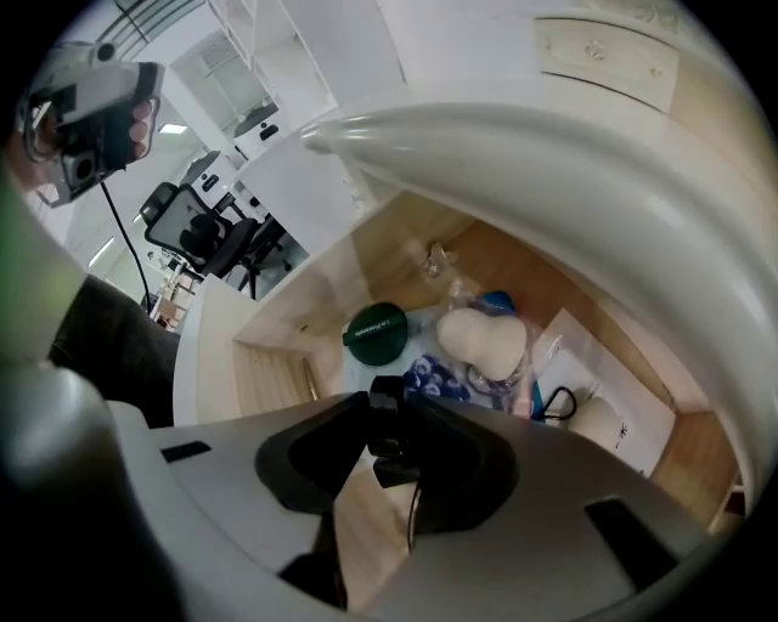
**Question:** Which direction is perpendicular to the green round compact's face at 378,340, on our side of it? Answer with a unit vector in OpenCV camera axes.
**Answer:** x=-0.27, y=-0.10, z=-0.96

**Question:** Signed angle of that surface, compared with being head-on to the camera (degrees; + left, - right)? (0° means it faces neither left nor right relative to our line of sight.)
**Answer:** 19

